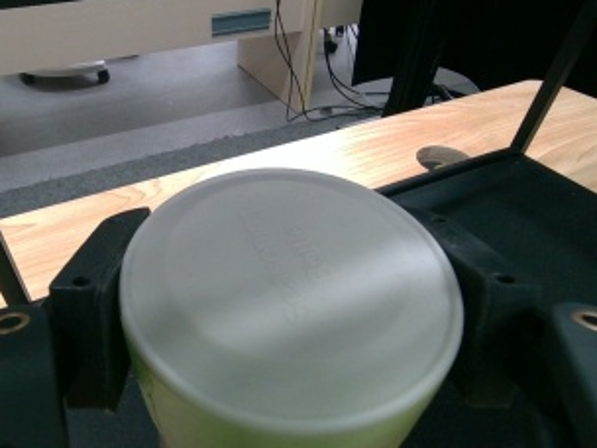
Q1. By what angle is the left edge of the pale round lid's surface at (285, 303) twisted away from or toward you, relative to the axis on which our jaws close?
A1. 1 degree away

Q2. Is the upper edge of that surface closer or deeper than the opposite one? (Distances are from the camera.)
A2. Deeper

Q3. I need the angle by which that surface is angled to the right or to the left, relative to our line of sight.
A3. 6 degrees right

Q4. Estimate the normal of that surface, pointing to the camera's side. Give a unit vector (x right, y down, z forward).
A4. (0.10, -0.71, -0.69)

